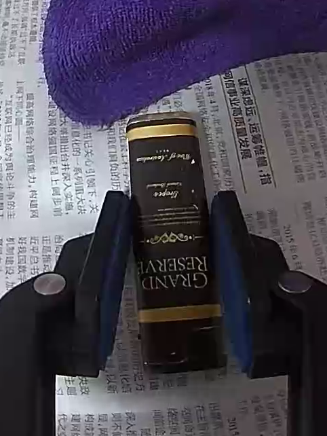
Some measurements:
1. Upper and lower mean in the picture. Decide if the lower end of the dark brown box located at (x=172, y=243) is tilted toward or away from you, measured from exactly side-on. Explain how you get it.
Ends: lower (x=182, y=372); upper (x=162, y=113)
Axis, upper to lower (right, down, forward): (0.06, 0.97, -0.24)
Result: toward me
